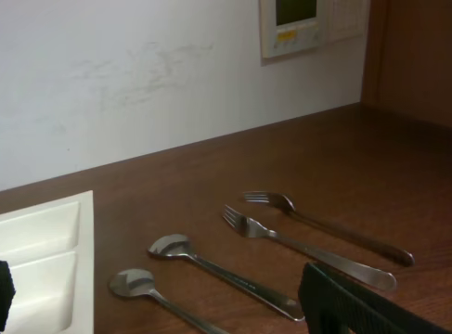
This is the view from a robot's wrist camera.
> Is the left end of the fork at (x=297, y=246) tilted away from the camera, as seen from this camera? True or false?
True.
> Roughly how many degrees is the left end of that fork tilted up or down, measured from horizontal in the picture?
Up by 22 degrees.
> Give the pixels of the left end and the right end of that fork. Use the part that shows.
(x=221, y=215) and (x=396, y=285)
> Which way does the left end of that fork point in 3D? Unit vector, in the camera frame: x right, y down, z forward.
x=-0.81, y=-0.22, z=0.54
